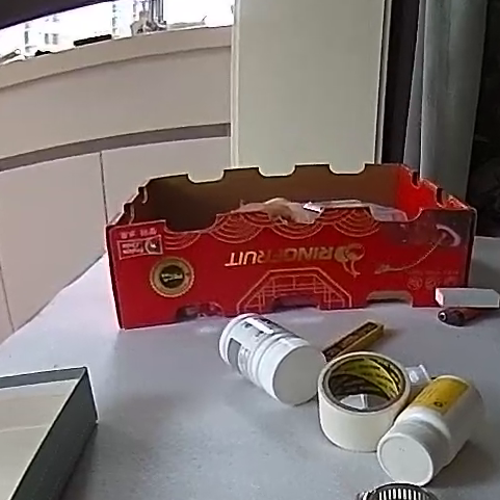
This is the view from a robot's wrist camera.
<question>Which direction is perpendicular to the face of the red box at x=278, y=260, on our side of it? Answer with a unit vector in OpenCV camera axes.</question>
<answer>[0.03, 0.29, -0.96]</answer>
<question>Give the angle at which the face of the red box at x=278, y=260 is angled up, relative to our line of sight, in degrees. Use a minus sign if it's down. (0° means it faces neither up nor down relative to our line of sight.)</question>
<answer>-18</answer>
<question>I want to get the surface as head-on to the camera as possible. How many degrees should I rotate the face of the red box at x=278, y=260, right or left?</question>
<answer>turn it left by 4 degrees</answer>
